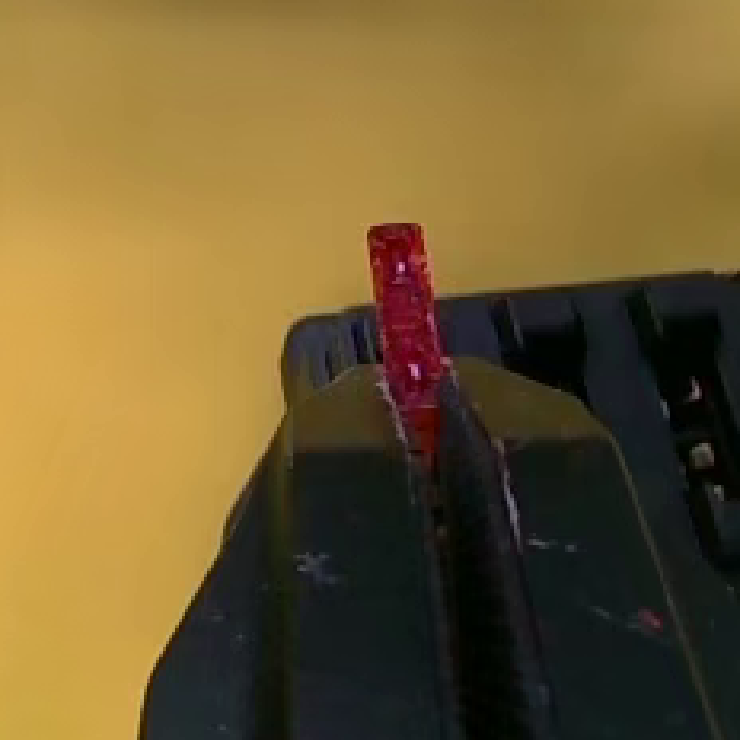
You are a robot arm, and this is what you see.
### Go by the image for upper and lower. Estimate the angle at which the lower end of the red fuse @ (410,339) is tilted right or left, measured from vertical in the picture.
Right by 7°

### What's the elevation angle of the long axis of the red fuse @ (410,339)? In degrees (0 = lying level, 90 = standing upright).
33°

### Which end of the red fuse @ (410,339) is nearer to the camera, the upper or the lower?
The lower end

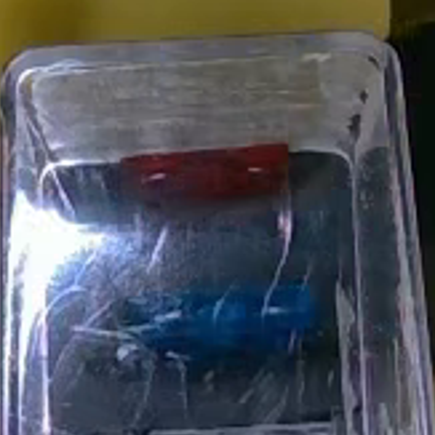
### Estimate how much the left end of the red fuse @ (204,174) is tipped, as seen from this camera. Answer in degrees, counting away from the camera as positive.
-4

